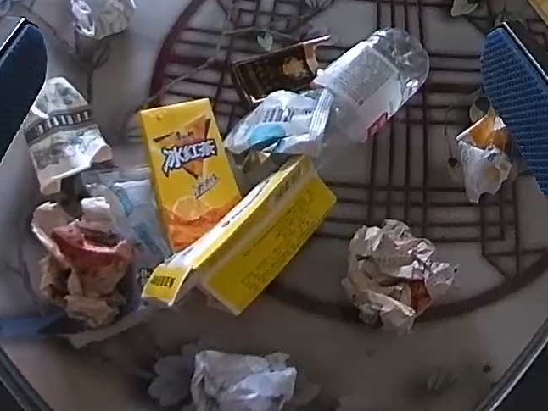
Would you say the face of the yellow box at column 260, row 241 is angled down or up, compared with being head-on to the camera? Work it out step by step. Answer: Normal (right, down, forward): [0.70, 0.20, -0.68]
Result: down
